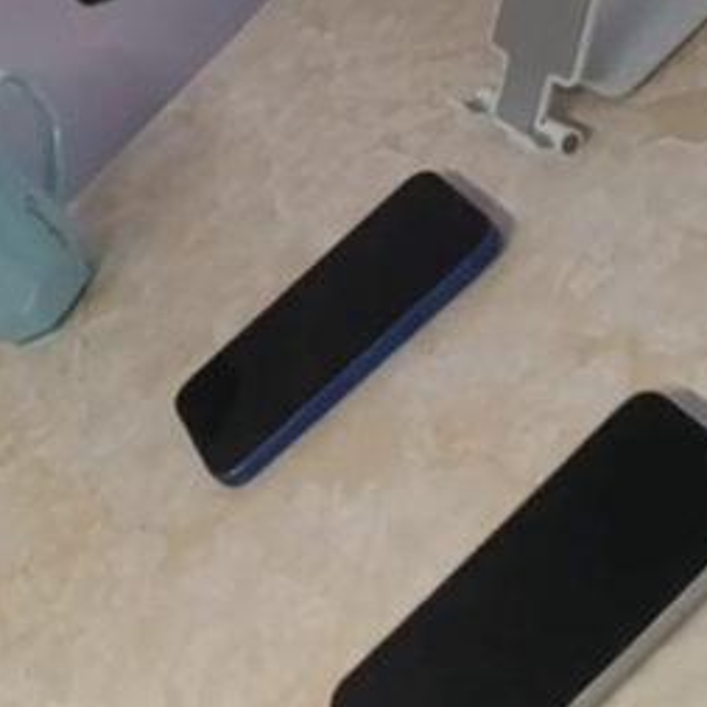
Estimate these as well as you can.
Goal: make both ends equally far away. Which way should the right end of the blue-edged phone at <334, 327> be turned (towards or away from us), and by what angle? turn it 1 degree towards us
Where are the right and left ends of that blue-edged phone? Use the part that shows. <468, 196> and <199, 458>
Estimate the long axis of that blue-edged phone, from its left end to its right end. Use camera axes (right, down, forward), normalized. (0.72, -0.70, 0.01)
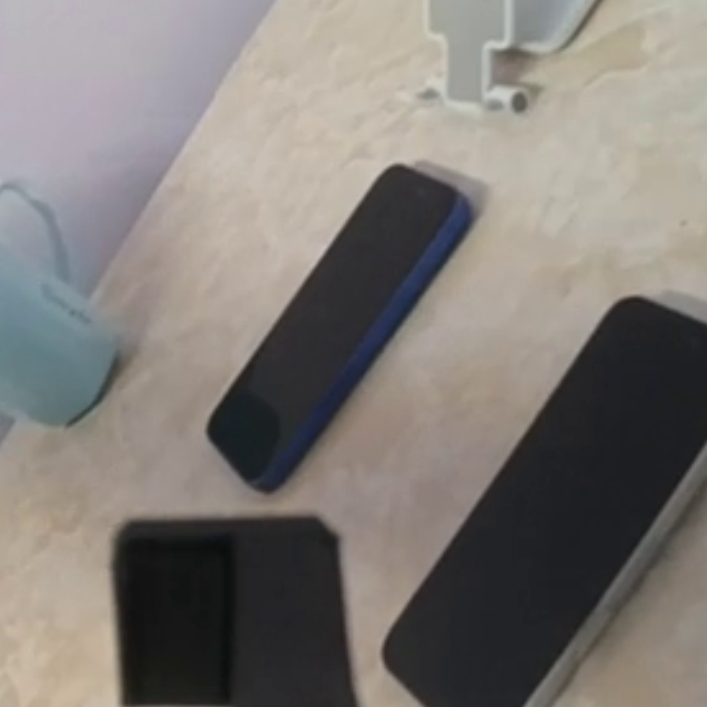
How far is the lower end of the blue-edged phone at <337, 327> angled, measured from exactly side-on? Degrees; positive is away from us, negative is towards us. 0
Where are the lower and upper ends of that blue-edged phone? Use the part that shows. <233, 473> and <442, 179>
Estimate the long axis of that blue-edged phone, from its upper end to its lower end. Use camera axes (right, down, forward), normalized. (-0.58, 0.81, 0.02)
